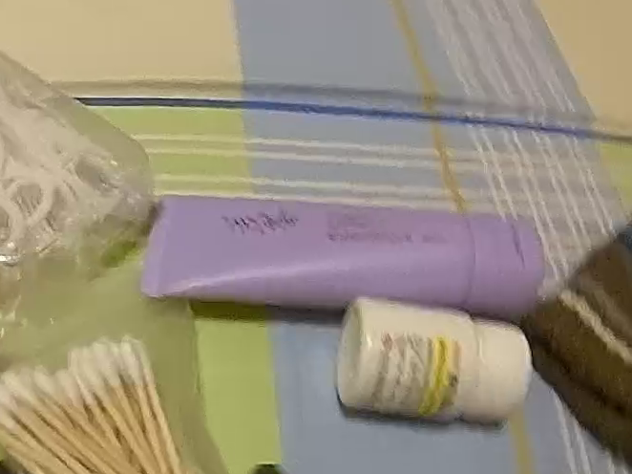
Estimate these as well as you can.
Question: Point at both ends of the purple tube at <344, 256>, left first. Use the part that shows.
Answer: <144, 244> and <543, 272>

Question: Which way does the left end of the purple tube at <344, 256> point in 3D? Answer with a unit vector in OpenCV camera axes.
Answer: x=-1.00, y=-0.06, z=0.03

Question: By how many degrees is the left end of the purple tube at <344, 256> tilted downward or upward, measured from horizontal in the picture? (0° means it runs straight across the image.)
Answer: up by 4°

